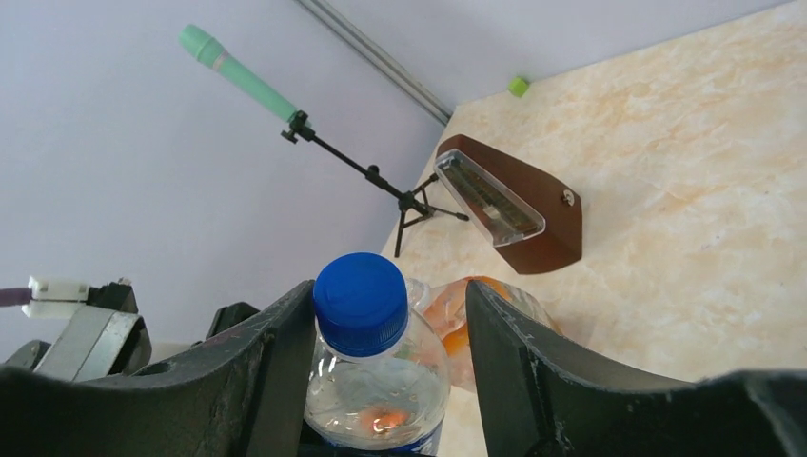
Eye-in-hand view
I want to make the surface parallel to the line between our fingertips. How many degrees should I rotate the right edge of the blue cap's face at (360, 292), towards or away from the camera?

turn it towards the camera by 1°

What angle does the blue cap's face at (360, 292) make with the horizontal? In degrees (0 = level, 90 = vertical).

51°

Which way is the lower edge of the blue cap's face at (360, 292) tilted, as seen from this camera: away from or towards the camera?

towards

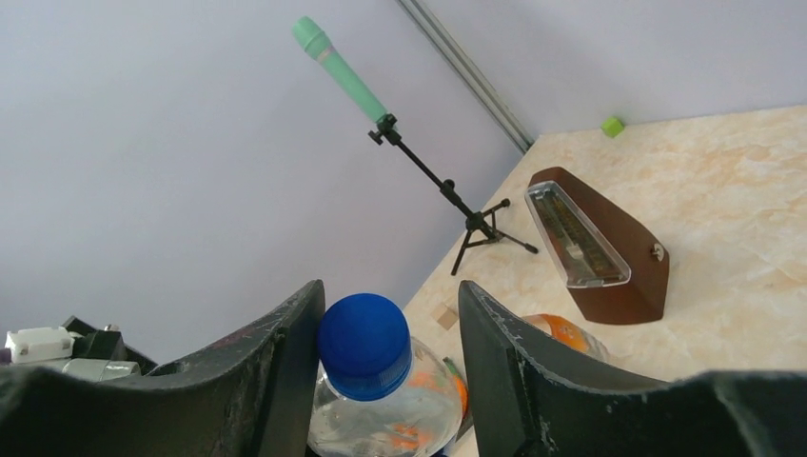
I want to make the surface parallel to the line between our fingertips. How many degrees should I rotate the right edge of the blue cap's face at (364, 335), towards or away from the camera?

turn it towards the camera by 7°

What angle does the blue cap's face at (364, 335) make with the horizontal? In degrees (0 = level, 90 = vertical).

54°

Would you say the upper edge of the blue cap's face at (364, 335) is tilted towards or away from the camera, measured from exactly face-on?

away

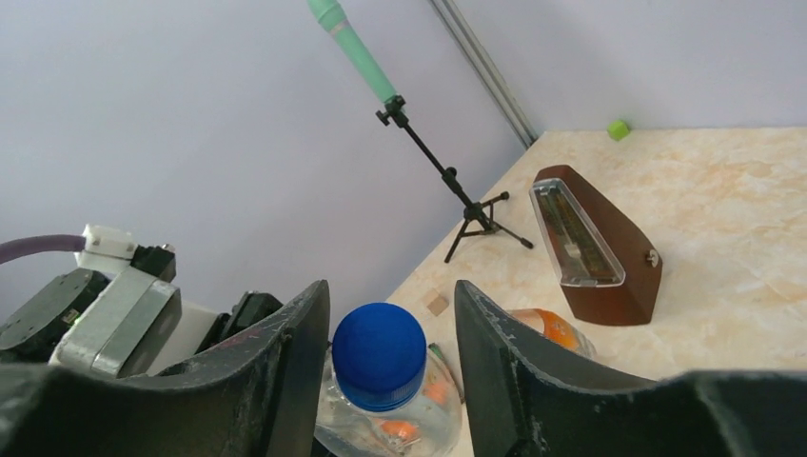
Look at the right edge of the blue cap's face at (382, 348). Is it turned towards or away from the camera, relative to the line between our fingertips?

away

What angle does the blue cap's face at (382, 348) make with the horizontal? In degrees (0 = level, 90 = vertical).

53°

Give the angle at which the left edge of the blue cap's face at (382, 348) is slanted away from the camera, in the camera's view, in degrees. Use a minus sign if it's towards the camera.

-7

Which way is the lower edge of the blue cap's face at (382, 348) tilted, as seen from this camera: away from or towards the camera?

towards

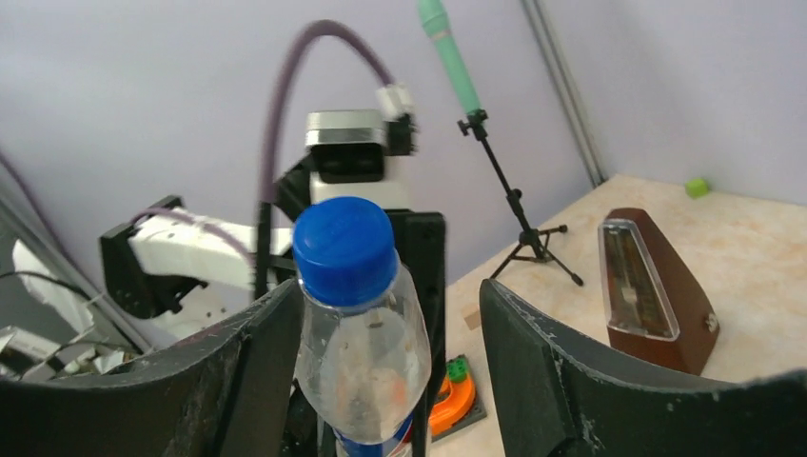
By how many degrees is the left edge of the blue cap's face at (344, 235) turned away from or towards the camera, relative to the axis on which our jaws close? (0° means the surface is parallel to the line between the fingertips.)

away by 1°

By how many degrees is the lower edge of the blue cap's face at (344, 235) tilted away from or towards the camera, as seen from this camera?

towards by 39°

